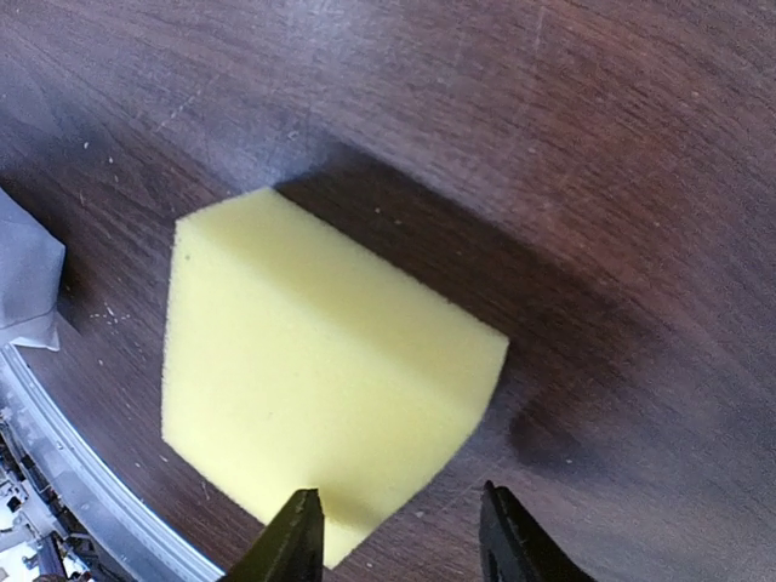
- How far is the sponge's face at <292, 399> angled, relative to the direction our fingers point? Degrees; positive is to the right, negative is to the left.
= -22
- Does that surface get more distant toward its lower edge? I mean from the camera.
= Yes.
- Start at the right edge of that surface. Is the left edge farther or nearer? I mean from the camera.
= Farther.
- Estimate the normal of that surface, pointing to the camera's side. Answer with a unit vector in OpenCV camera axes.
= x=-0.39, y=0.34, z=-0.86
